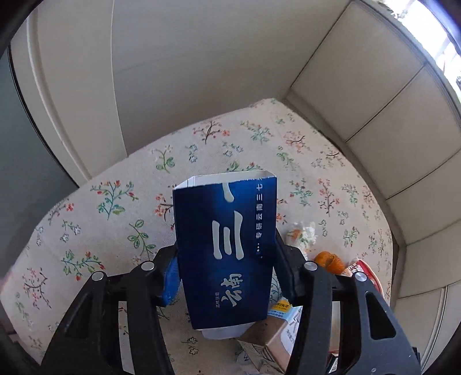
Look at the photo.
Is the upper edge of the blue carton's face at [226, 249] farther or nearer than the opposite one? Nearer.
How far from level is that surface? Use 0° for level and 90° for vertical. 32°.
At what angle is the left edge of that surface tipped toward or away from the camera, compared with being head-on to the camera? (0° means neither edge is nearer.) 8° toward.
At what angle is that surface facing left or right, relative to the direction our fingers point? 8° right.
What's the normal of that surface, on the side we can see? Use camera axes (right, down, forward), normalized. (0.15, 0.08, -0.99)
